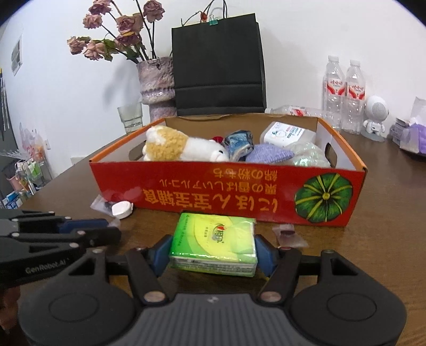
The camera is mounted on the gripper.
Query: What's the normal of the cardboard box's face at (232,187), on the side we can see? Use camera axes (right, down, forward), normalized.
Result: [-0.27, 0.51, -0.82]
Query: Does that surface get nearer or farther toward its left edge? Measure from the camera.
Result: Farther
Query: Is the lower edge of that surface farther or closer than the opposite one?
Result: Farther
